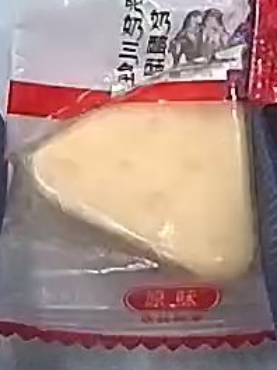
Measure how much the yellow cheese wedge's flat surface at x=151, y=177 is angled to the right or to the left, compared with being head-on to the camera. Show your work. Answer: Normal (right, down, forward): [-0.01, -0.30, -0.95]
Result: 0°.
